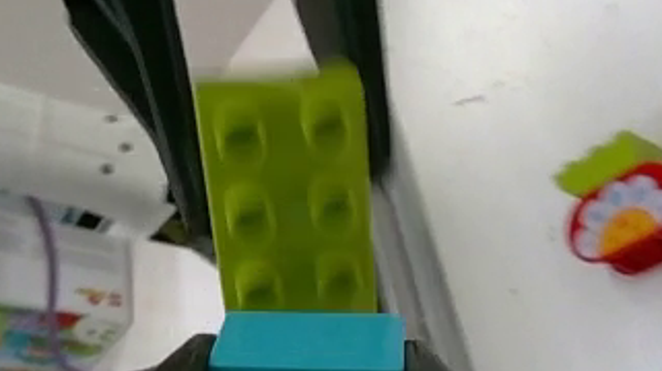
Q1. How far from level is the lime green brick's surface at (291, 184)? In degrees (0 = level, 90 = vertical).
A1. 66°

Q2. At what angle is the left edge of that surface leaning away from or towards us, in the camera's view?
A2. 2° towards

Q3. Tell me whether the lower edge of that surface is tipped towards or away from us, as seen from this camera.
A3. Away

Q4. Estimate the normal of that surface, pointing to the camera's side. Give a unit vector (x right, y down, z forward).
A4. [0.07, 0.22, -0.97]

